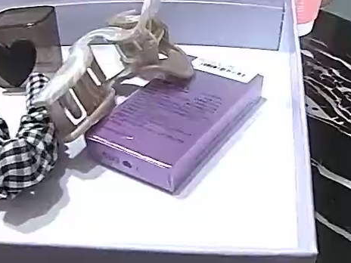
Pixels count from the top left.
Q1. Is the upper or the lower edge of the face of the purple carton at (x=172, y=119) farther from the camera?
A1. Upper

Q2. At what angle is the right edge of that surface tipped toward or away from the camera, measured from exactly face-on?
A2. 1 deg toward

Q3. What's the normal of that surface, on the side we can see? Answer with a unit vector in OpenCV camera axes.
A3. [-0.01, -0.78, -0.63]

